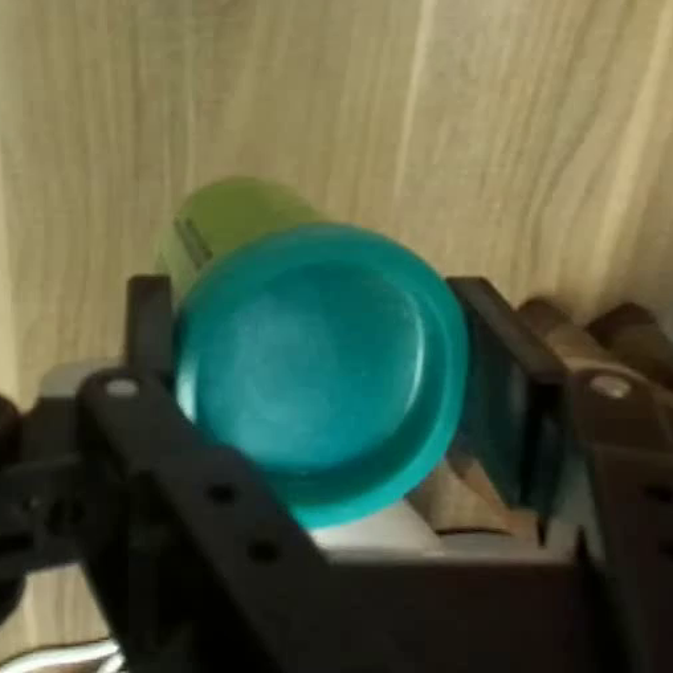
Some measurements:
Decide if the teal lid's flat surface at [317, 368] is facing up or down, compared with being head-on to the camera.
down
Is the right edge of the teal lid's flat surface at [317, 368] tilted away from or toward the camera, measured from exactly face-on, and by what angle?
away by 17°
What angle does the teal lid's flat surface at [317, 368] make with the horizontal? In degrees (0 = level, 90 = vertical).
18°
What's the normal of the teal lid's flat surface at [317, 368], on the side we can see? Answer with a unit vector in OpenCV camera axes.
x=0.28, y=0.39, z=-0.88
